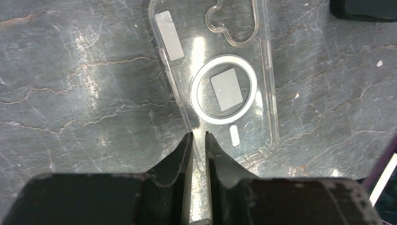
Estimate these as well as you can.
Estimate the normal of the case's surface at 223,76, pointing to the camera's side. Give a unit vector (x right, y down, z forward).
(0.28, 0.35, -0.89)
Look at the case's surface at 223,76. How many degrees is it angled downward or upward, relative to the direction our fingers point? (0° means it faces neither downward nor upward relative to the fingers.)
29 deg up
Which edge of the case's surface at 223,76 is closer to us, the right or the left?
Left
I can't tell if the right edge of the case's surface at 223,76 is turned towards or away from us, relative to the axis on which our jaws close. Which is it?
Away
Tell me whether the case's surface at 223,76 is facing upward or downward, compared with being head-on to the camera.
Down
